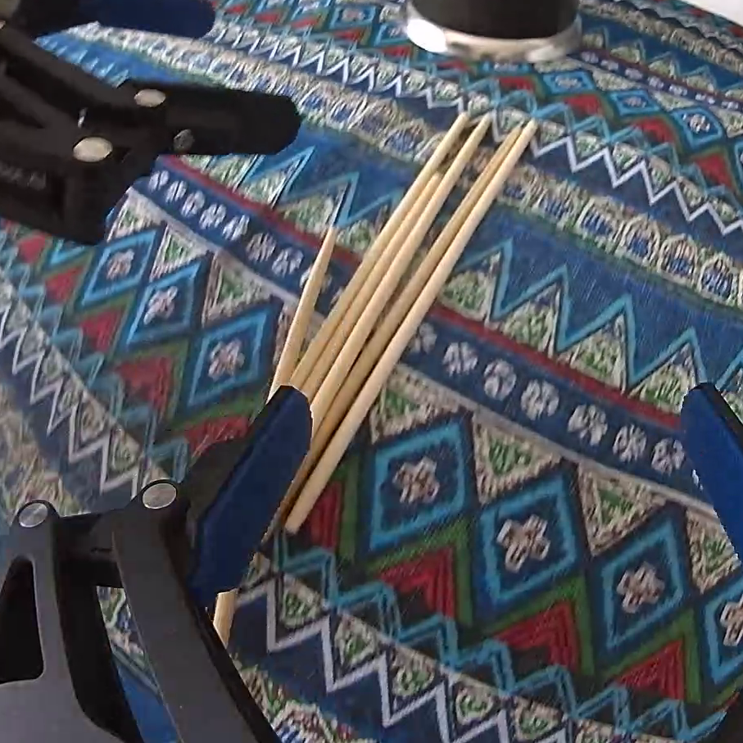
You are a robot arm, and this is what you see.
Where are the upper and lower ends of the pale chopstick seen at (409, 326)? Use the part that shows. (534, 121) and (289, 531)
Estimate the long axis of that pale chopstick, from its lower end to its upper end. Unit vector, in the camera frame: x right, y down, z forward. [0.50, -0.81, 0.30]
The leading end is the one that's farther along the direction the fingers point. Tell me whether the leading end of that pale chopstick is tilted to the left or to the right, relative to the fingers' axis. To the right
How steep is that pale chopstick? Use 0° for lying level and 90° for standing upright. 0°
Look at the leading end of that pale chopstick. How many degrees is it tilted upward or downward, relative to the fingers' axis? 36° upward
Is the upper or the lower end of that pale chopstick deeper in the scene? The upper end
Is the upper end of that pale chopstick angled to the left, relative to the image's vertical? Nope
